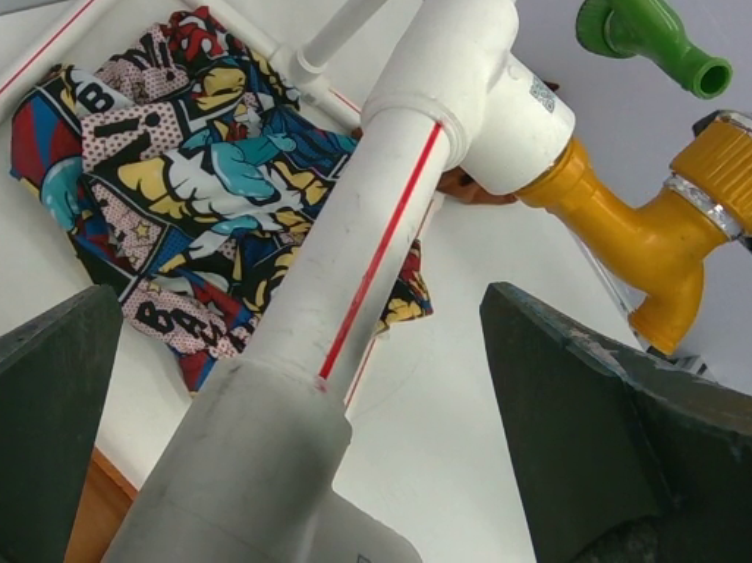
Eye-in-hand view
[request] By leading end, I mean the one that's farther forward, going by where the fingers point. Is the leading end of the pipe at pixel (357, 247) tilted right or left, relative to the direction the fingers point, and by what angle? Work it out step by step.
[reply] Ends: upper (421, 113); lower (294, 383)
Axis, lower to upper (right, down, forward): (0.34, -0.77, 0.54)
Fingers: (-0.07, -0.84, 0.54)
Result: 24 degrees right
